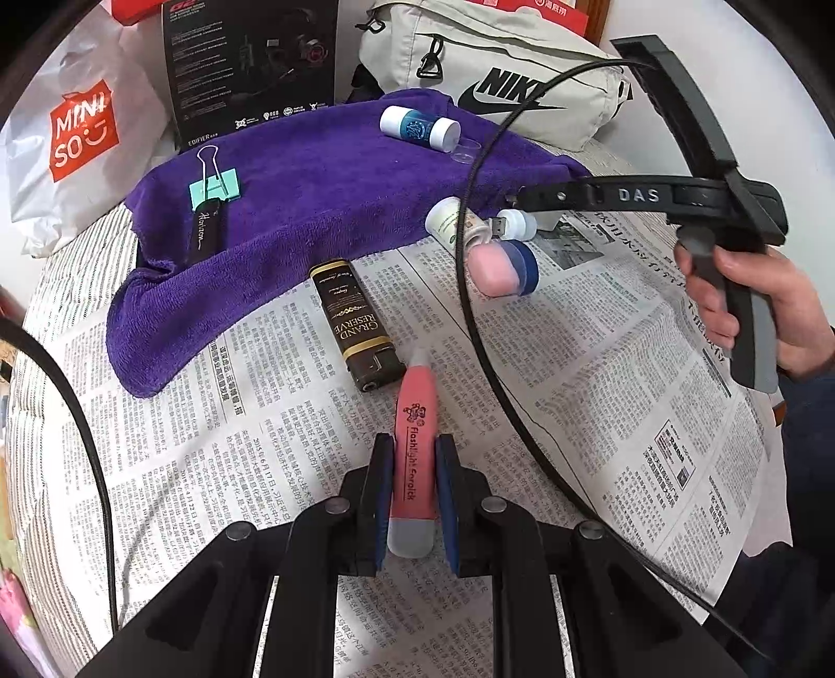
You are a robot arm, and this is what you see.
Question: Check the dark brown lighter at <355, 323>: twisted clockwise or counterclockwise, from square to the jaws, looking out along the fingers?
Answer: CCW

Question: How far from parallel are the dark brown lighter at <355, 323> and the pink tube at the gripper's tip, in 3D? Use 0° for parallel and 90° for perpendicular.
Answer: 30 deg

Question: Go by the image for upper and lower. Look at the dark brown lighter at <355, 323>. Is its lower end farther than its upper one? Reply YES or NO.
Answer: NO

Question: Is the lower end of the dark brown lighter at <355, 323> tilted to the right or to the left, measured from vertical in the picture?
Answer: right

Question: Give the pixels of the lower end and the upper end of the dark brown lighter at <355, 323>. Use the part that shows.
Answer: <387, 386> and <325, 261>

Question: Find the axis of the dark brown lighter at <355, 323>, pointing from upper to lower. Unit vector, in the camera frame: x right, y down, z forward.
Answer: [0.46, 0.76, -0.45]

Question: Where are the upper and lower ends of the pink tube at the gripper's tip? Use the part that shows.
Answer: <419, 349> and <410, 557>

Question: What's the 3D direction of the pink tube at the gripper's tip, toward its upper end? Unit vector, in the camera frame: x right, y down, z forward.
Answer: [0.03, -0.80, 0.59]

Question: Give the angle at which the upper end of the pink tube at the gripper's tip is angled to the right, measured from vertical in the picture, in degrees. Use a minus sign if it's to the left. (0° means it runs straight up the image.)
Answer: 2

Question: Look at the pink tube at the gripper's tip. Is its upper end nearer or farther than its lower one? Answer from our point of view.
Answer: farther

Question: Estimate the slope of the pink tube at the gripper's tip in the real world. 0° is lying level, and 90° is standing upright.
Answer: 1 deg

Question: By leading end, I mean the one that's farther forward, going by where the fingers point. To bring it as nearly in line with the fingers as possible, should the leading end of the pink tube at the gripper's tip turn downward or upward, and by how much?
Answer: turn it down by 42 deg

